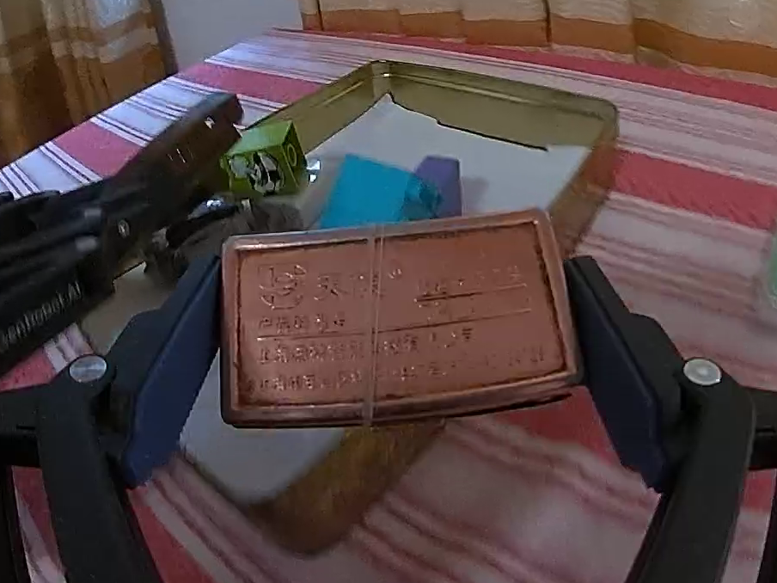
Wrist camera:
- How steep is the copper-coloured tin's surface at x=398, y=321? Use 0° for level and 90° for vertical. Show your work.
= Normal (right, down, forward): x=-0.05, y=-0.33, z=-0.94
Up: x=-0.12, y=-0.70, z=-0.70
Result: 26°.
